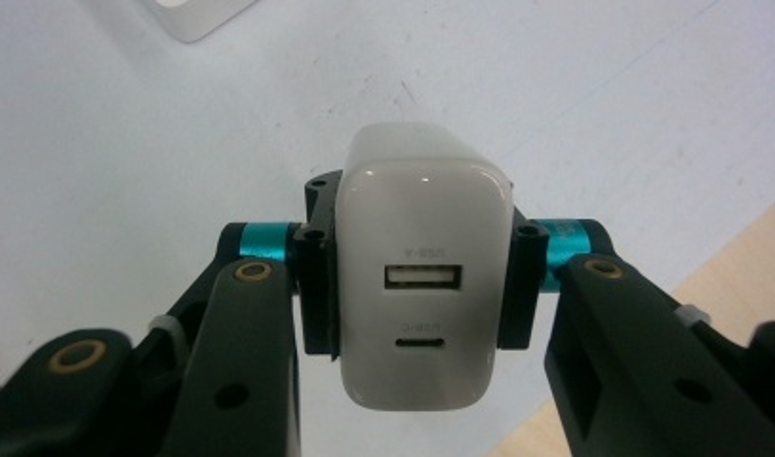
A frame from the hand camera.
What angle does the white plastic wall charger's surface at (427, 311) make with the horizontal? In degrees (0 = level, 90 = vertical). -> 27 degrees
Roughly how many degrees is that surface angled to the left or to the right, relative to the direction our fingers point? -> 1 degree left
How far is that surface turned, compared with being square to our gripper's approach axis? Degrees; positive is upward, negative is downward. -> -2
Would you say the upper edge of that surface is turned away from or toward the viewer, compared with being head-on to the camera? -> Toward
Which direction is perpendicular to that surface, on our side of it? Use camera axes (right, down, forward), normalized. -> [0.03, 0.34, -0.94]
